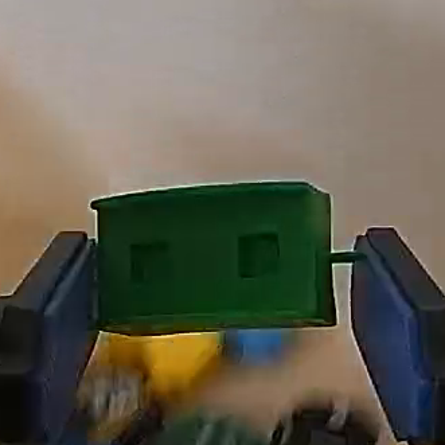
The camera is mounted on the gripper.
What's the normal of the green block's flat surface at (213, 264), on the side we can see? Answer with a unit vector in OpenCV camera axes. [-0.15, 0.02, -0.99]
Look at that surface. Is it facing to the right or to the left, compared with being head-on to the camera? left
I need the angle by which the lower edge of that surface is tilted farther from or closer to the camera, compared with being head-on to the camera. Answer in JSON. {"direction": "farther", "degrees": 4}
